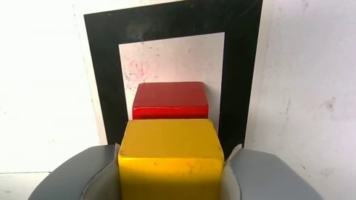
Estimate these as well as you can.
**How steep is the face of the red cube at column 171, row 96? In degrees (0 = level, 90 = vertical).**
88 degrees

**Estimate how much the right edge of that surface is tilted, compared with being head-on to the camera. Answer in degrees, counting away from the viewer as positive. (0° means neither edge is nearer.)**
-1

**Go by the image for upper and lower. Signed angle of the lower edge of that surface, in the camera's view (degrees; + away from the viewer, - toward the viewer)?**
-71

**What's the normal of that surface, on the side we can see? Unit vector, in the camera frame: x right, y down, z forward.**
[0.01, -0.94, -0.34]

